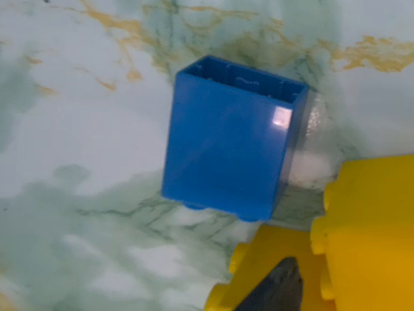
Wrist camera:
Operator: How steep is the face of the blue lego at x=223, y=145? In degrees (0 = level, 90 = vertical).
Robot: 0°
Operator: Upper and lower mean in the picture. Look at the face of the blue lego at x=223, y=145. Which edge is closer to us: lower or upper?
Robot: Upper
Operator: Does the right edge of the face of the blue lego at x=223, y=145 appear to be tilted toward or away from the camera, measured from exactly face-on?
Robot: Toward
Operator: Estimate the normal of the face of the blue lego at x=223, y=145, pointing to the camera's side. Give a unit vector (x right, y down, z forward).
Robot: (-0.42, 0.49, -0.77)
